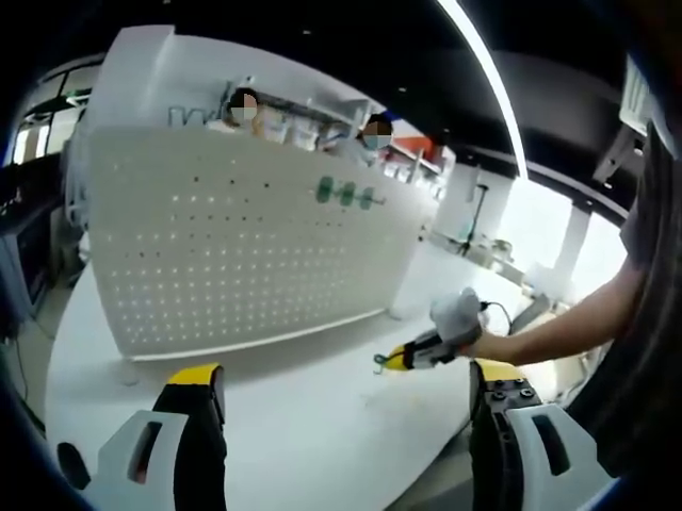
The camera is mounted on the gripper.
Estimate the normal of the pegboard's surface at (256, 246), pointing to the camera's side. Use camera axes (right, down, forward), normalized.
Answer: (0.60, 0.41, -0.69)
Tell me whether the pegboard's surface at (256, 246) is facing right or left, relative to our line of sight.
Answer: right
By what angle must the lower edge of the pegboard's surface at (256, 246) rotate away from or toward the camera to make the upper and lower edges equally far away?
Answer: turn it 23 degrees toward the camera
